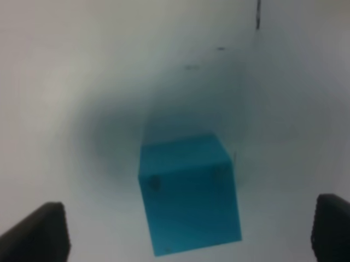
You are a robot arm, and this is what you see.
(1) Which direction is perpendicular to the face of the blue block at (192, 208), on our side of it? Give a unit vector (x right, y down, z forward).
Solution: x=0.06, y=0.22, z=-0.97
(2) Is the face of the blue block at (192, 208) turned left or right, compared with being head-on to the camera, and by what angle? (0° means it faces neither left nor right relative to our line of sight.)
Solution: 7 degrees right
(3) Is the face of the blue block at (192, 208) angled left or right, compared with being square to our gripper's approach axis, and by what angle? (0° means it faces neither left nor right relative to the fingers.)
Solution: 3 degrees right
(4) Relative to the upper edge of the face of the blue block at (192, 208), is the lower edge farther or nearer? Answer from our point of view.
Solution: farther
